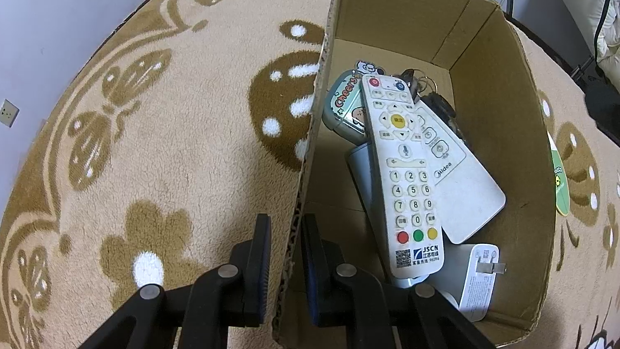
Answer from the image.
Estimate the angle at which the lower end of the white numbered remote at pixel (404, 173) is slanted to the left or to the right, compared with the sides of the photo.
Right by 11°
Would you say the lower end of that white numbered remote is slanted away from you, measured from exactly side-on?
No
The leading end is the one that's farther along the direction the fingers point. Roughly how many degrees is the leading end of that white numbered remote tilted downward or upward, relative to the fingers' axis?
Up by 51°
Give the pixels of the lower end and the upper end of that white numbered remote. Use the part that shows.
(417, 277) and (377, 71)
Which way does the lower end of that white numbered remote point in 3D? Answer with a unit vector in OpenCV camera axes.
(0.07, 0.94, -0.33)
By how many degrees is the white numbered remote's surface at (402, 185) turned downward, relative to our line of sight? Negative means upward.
-19
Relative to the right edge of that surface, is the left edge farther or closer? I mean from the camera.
Closer
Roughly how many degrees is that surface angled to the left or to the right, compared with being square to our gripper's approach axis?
Right by 2°
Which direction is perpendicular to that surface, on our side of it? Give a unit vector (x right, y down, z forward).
(0.14, -0.33, -0.93)
